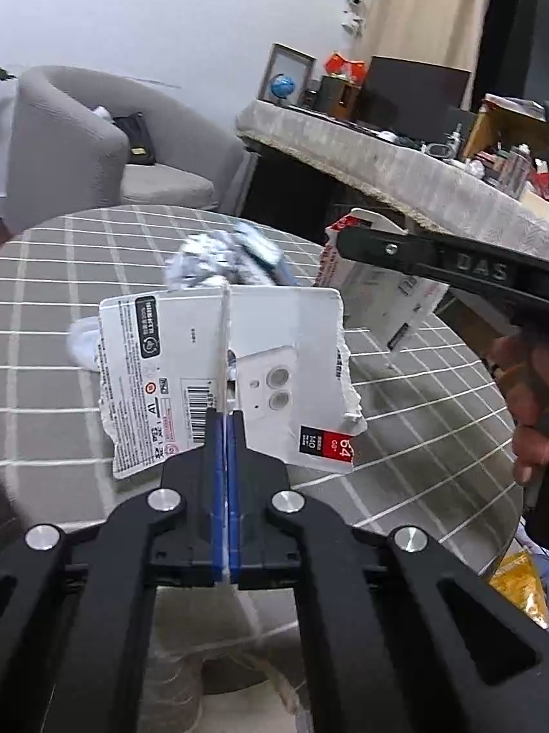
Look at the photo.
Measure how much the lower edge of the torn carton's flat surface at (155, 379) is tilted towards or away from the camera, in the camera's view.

away from the camera by 13°

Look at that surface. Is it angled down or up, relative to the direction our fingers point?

up

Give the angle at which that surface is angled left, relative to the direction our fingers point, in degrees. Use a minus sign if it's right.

-7

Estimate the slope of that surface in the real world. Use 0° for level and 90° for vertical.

61°

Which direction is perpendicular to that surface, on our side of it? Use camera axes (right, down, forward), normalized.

[0.26, 0.19, -0.95]

